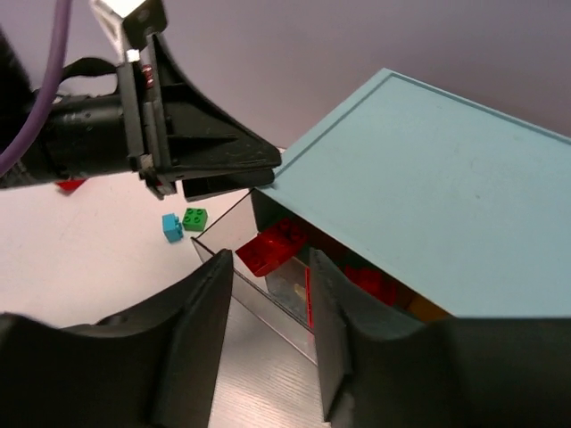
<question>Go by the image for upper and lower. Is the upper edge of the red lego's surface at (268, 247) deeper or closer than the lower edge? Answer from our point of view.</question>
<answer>Deeper.</answer>
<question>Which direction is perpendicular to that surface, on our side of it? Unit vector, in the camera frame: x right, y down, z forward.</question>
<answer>[0.06, -0.50, -0.86]</answer>
